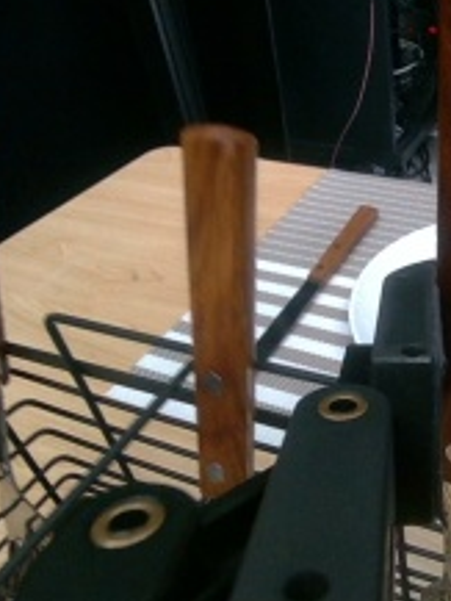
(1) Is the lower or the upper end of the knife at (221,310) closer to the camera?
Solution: upper
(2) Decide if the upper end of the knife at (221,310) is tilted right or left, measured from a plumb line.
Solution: right
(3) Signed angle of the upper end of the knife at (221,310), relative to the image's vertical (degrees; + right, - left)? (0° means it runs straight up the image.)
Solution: -2
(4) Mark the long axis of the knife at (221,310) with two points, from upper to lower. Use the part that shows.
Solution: (214,127) and (229,495)
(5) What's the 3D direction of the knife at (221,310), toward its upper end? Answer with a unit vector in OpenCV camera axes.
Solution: [-0.04, -0.92, -0.39]
